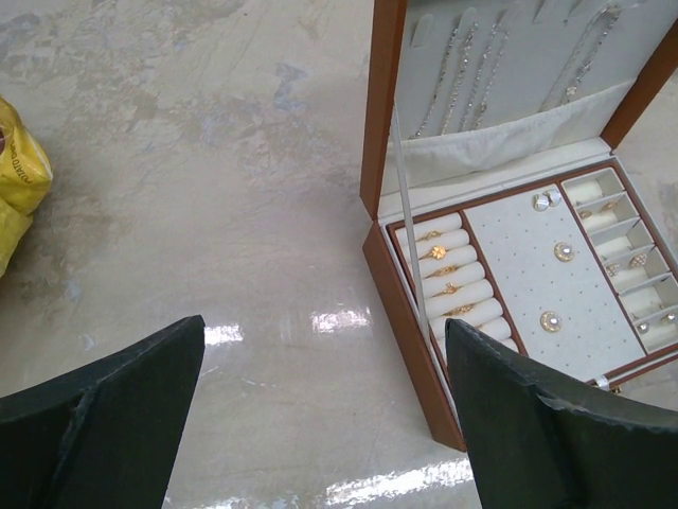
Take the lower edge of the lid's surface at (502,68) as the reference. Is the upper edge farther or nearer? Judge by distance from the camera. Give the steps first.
Normal (right, down, forward): [0.35, 0.80, -0.49]
Result: Nearer.
